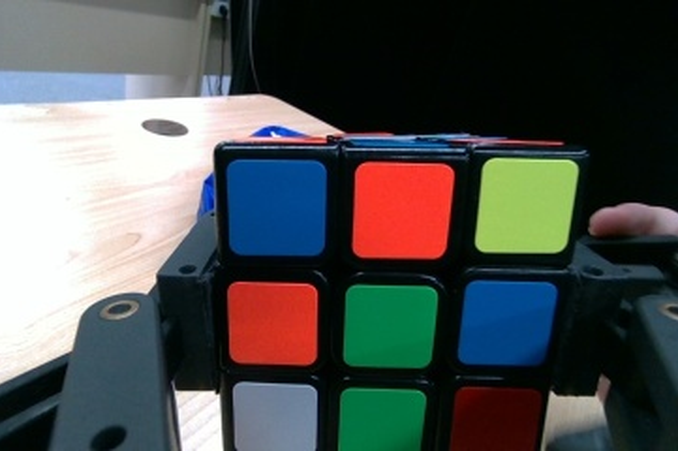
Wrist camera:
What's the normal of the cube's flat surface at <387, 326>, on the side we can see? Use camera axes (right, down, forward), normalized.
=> (-0.04, 0.22, -0.97)
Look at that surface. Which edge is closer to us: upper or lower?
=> Upper
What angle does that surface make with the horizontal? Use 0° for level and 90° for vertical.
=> 73°
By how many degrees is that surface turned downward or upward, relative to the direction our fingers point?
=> 5° up
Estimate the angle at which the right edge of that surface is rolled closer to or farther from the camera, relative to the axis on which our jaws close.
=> 4° closer
